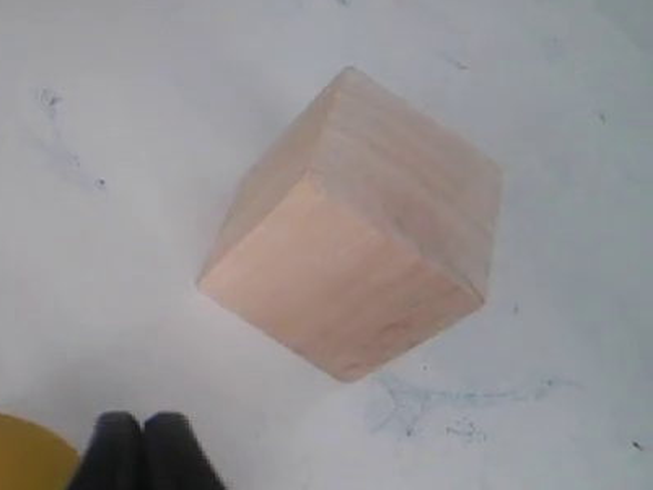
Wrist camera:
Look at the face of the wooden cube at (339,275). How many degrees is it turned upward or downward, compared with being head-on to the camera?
45 degrees down.
